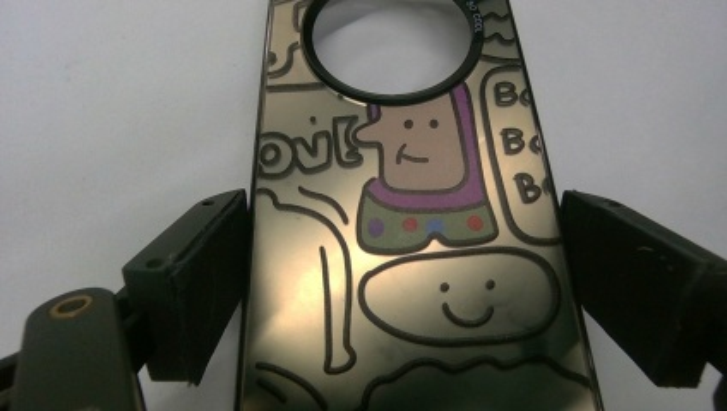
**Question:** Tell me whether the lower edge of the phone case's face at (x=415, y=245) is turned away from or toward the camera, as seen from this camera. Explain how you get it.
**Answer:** Normal (right, down, forward): (-0.02, -0.34, -0.94)
Result: toward the camera

